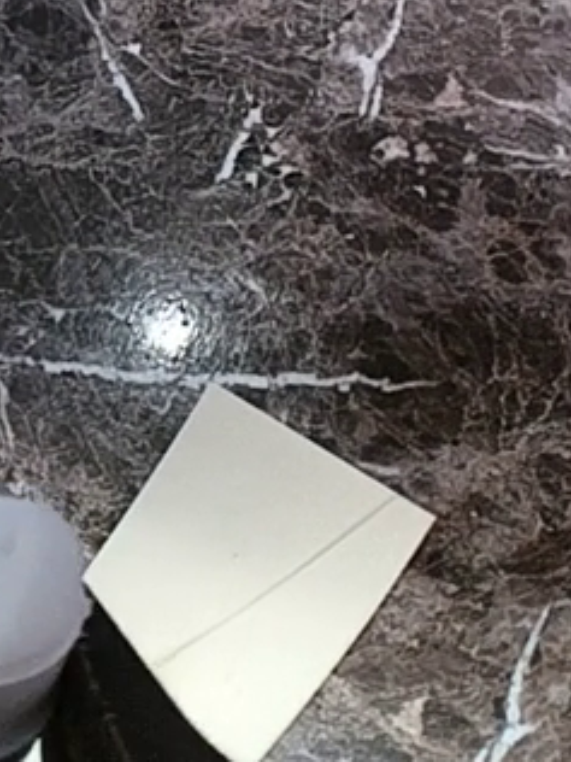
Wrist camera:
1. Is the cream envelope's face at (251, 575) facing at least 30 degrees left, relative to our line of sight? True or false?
False.
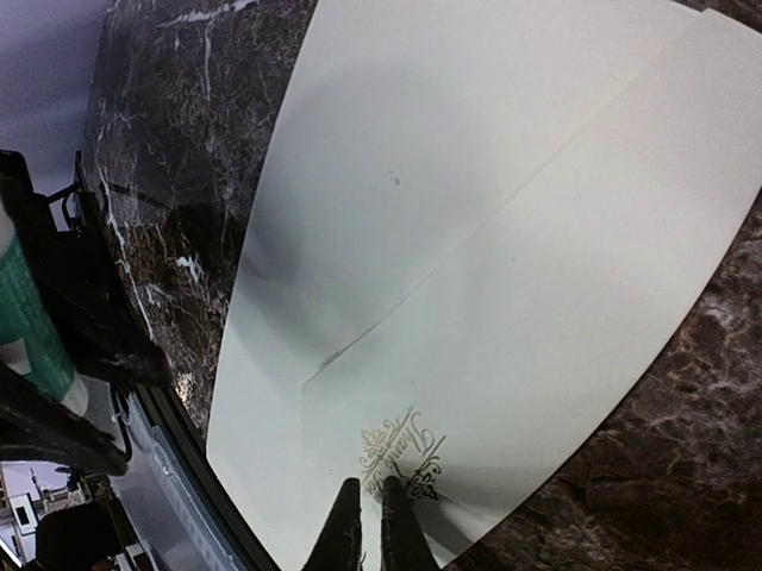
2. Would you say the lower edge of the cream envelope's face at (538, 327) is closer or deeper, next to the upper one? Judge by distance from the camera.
Deeper.
